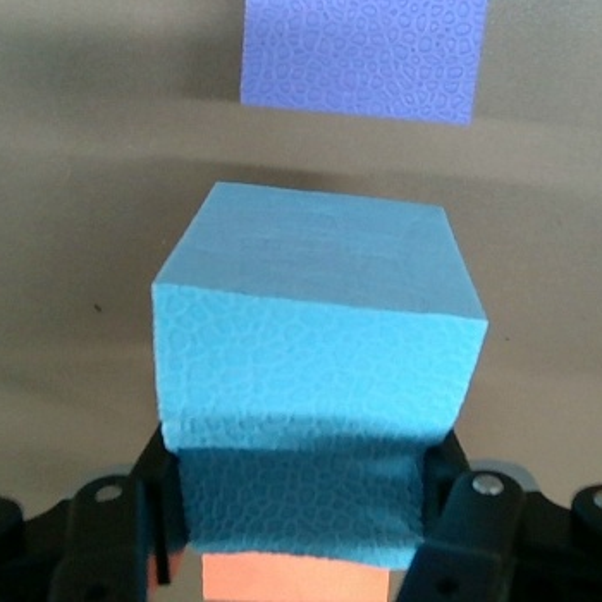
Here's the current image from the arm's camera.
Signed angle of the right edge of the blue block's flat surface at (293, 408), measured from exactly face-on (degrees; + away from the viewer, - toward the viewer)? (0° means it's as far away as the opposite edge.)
-6
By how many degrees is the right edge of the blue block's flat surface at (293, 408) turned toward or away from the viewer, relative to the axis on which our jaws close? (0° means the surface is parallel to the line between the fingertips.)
1 degree toward
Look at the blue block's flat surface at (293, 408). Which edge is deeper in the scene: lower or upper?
Lower
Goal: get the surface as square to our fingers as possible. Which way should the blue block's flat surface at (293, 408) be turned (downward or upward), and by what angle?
Turn it 15 degrees up
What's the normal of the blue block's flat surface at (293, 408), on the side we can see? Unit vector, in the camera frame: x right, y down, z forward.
x=-0.08, y=0.51, z=-0.86
